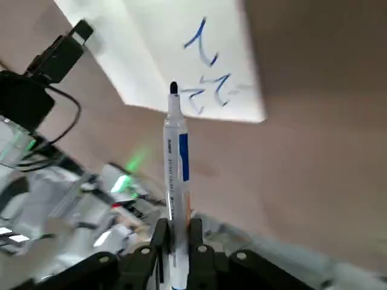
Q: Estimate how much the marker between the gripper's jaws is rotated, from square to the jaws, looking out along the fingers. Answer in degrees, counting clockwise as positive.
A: -1
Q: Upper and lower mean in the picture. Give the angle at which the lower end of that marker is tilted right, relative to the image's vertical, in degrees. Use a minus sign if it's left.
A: 3
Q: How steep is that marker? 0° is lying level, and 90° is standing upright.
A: 42 degrees
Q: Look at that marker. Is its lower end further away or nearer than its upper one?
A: further away
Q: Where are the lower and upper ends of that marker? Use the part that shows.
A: (182, 289) and (172, 81)
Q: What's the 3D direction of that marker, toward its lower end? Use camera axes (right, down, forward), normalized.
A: [0.03, 0.99, 0.14]
